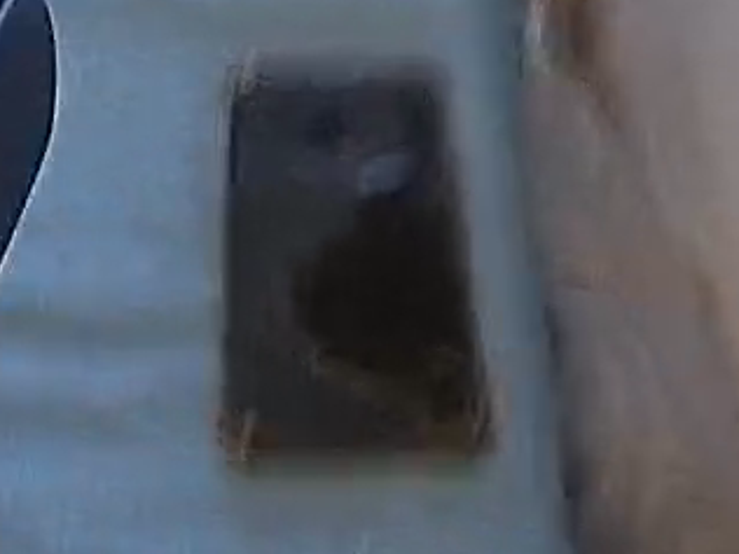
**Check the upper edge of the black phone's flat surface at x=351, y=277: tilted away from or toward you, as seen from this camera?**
Away

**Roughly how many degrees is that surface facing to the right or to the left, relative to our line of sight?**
0°

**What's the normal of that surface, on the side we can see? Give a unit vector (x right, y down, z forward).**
x=0.00, y=-0.59, z=-0.81

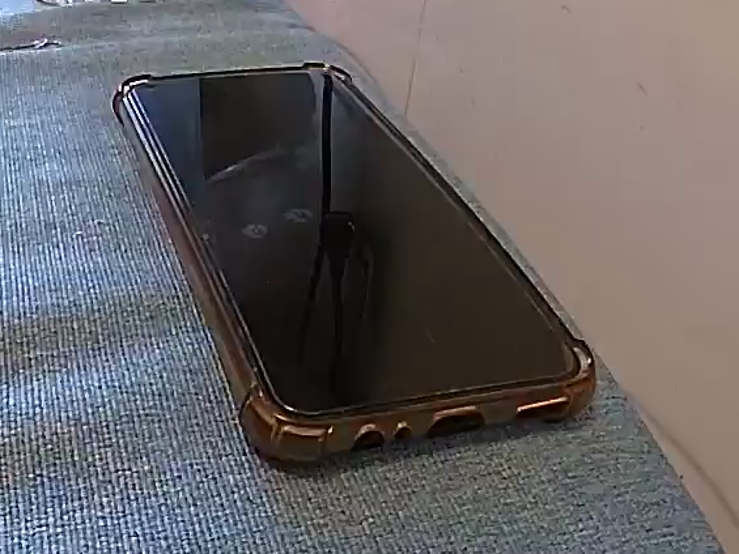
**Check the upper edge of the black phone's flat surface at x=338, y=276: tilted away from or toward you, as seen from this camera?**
Away

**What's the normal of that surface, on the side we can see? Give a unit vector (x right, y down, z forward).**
x=0.15, y=-0.79, z=-0.60

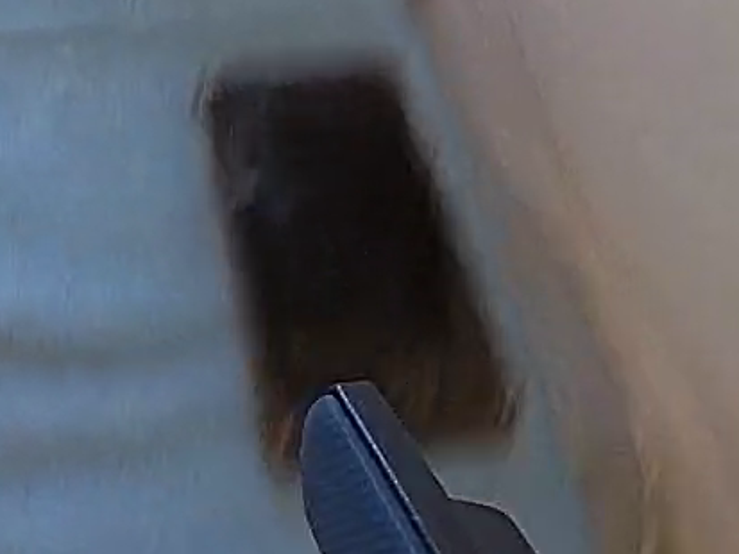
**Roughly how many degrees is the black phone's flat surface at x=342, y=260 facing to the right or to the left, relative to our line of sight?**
Right by 6°

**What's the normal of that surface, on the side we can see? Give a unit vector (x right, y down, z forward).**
x=0.11, y=-0.60, z=-0.80

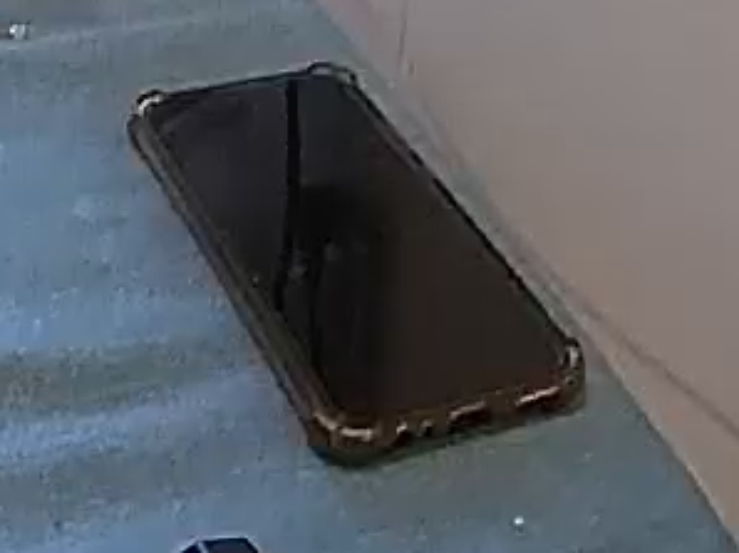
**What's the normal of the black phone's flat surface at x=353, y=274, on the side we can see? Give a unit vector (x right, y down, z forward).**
x=0.10, y=-0.78, z=-0.62

